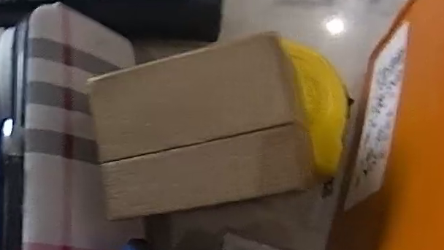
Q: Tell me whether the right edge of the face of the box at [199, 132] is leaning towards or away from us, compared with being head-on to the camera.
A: Towards
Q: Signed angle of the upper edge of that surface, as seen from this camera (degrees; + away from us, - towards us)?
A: 3
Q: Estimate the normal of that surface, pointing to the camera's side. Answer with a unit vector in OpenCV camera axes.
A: (-0.18, -0.06, -0.98)
